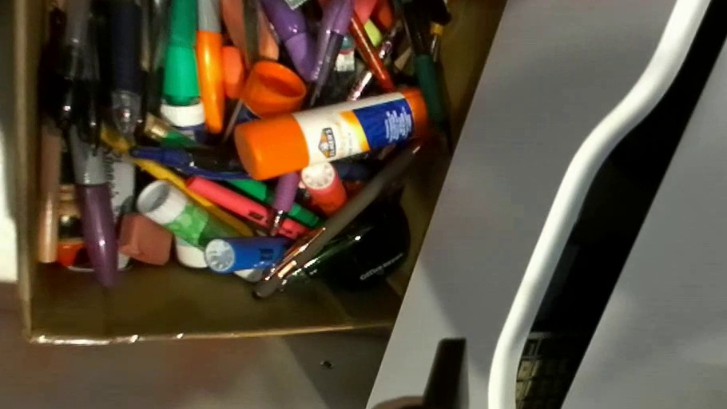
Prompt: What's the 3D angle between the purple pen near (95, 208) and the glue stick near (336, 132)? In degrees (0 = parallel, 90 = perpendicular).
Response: 76°

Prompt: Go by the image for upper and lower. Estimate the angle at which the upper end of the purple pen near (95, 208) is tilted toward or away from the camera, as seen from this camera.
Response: 15° toward the camera

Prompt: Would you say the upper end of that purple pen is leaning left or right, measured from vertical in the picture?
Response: left

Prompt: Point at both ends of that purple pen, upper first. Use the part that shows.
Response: (81, 126) and (108, 287)

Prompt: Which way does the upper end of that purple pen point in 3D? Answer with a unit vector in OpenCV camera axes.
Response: [0.03, -0.97, -0.26]

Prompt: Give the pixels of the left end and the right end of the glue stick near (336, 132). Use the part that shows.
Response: (240, 158) and (426, 108)

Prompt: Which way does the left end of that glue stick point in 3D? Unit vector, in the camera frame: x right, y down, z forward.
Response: [-0.87, 0.32, -0.37]

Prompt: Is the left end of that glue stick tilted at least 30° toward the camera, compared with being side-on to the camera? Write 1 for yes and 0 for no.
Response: 0

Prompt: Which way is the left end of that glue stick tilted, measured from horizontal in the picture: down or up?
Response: down

